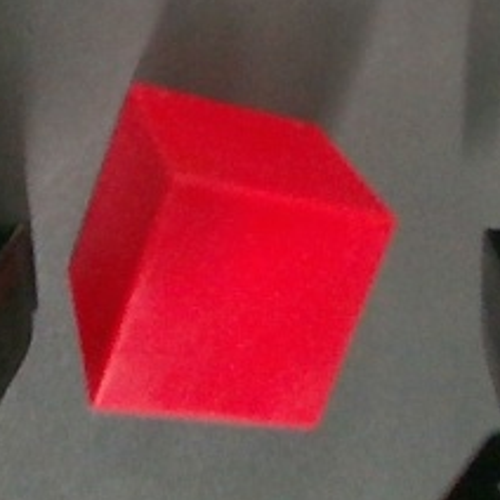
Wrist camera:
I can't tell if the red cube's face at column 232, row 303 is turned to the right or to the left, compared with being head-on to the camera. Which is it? right
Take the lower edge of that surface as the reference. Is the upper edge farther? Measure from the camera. nope
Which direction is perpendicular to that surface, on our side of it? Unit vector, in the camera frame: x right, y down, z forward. (0.25, 0.46, -0.85)
